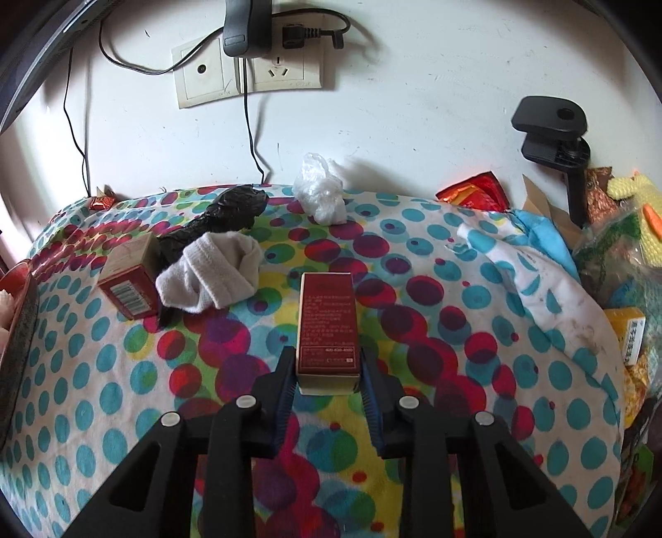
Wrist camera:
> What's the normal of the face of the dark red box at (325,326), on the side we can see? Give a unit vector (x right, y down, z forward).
x=-0.02, y=-0.69, z=-0.73
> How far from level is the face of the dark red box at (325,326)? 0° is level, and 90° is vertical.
2°
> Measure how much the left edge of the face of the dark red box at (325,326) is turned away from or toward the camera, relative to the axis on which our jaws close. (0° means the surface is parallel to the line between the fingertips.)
away by 2°
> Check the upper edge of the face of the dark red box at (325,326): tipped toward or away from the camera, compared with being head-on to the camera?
away
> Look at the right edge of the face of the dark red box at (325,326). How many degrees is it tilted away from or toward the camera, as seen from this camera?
toward by 2°
